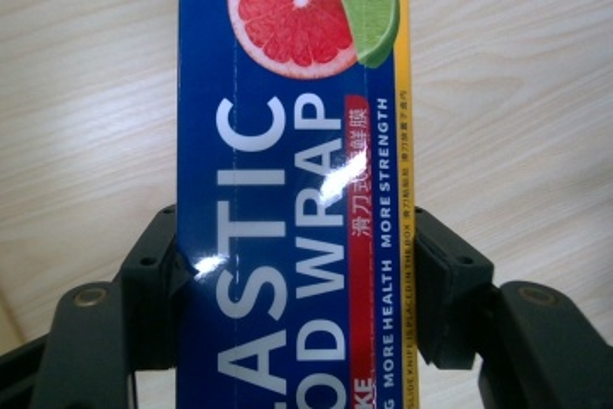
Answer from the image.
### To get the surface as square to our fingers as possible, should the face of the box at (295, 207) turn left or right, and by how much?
turn it 2° left

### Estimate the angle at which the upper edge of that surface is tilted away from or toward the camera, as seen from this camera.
4° away

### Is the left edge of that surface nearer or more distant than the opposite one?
nearer

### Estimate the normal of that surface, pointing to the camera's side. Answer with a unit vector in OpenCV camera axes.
(0.18, -0.07, -0.98)

